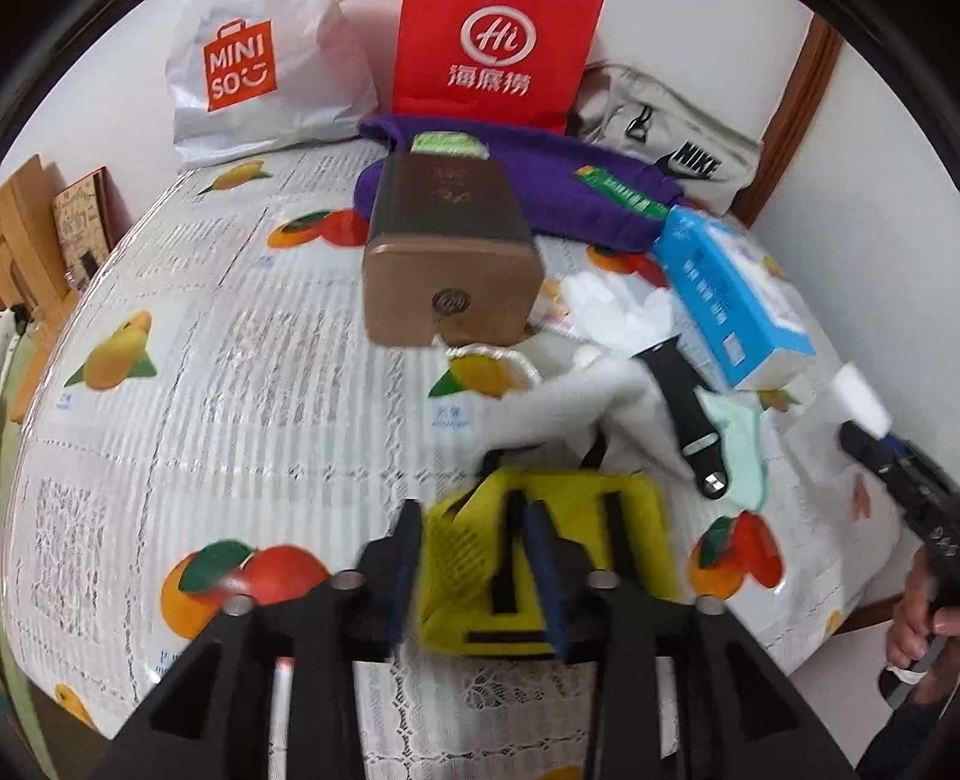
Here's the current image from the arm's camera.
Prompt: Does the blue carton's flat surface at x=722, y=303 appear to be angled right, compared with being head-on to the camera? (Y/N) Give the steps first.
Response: Normal (right, down, forward): [-0.98, 0.07, -0.20]
Result: N

